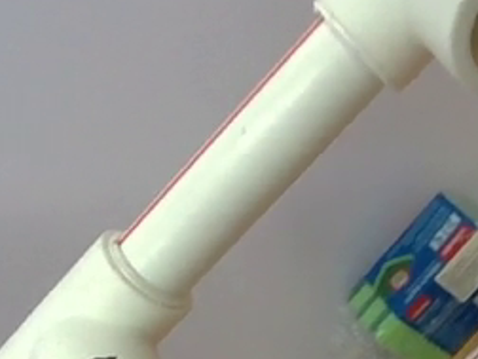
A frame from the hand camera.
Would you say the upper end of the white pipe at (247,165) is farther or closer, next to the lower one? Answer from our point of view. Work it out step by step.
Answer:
Ends: upper (350,48); lower (147,281)
Axis, lower to upper (right, down, forward): (0.64, -0.74, -0.21)
Result: Closer
